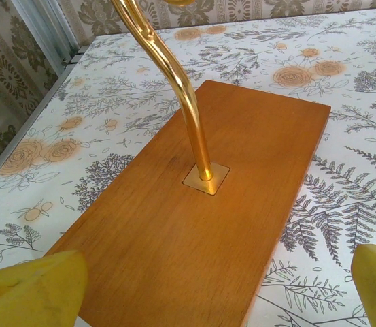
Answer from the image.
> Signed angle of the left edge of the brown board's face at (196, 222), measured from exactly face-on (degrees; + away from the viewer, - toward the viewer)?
10
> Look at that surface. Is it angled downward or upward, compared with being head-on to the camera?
Up.
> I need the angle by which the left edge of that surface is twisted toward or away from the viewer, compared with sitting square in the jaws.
5 degrees away.
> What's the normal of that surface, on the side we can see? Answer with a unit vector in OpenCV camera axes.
(-0.17, -0.65, -0.74)
